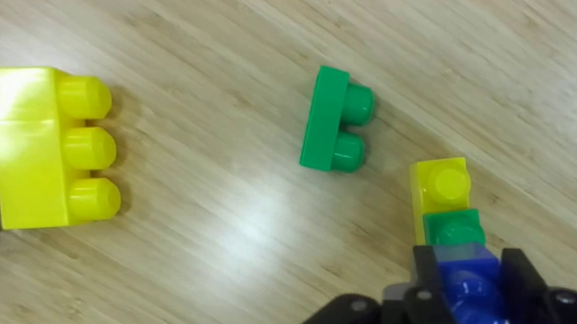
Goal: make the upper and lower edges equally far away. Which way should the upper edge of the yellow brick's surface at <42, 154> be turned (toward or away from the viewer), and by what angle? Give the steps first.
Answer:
Normal (right, down, forward): x=-0.10, y=-0.02, z=-0.99
Result: turn it 1° toward the viewer
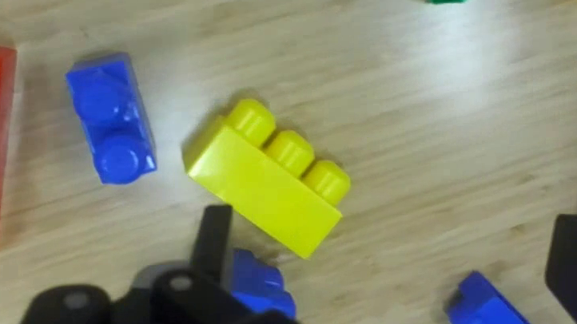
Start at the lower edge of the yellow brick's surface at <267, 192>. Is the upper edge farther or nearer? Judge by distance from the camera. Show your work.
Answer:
Normal (right, down, forward): x=0.24, y=0.30, z=-0.92
Result: nearer
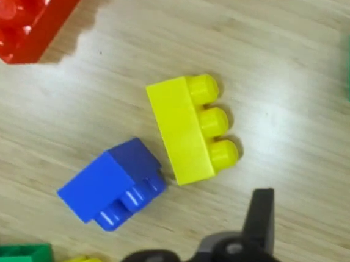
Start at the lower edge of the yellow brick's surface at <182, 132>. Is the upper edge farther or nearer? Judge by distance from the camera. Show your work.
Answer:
Normal (right, down, forward): x=-0.33, y=0.19, z=-0.92
Result: nearer
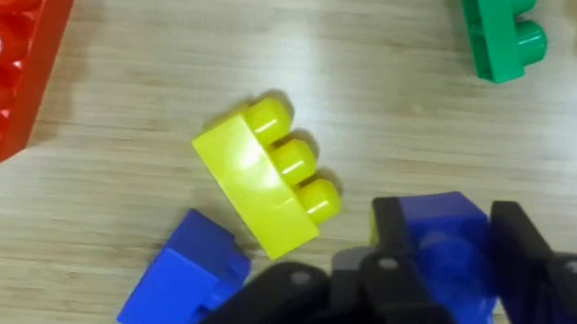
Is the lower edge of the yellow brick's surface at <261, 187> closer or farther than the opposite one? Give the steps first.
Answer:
Normal (right, down, forward): x=-0.07, y=0.32, z=-0.94
Result: farther
